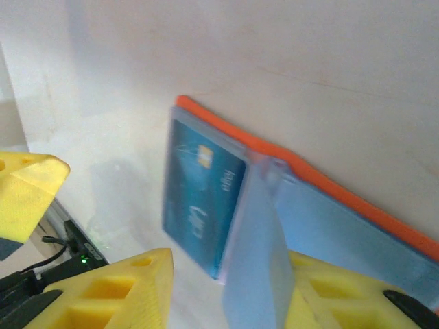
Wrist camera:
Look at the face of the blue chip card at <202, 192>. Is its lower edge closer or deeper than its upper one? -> Deeper.
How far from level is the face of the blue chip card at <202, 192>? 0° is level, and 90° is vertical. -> 2°.
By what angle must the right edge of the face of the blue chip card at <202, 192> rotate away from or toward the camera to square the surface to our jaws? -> Turn it 44° away from the camera.
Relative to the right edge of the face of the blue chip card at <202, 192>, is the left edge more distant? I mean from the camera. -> Yes.
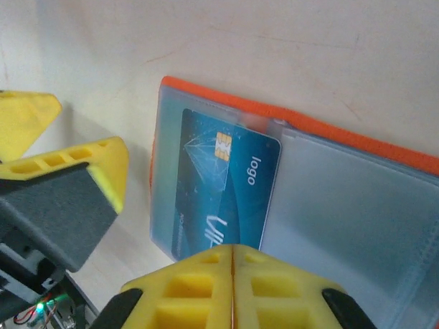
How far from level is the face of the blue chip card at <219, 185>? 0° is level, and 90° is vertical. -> 2°.
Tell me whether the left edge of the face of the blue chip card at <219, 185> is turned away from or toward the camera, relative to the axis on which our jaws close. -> Away from the camera.
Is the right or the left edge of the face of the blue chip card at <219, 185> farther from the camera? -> The left edge.
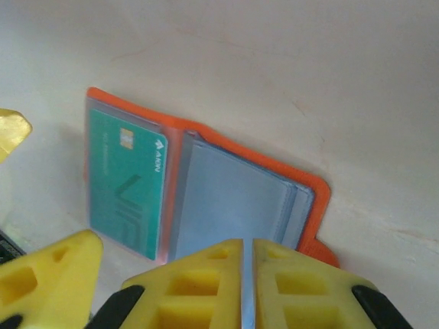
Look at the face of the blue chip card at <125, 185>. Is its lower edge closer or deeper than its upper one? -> Deeper.
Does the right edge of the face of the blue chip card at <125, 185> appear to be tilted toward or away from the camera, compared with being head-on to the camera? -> Toward the camera.
